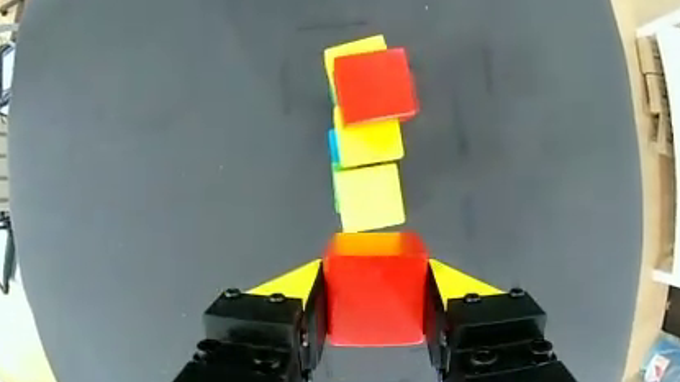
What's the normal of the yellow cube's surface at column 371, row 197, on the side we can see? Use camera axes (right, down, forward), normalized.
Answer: (0.03, 0.08, -1.00)
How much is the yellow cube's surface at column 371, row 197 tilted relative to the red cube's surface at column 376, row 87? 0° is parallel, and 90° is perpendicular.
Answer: 5 degrees
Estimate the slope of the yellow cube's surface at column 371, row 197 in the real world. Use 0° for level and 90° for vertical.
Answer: 1 degree
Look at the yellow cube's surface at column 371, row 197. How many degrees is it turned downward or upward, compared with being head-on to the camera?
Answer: down by 6 degrees
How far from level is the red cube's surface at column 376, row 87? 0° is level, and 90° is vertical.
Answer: 4 degrees
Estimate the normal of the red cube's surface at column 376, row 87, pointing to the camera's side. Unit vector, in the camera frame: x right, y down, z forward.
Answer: (-0.01, 0.01, -1.00)
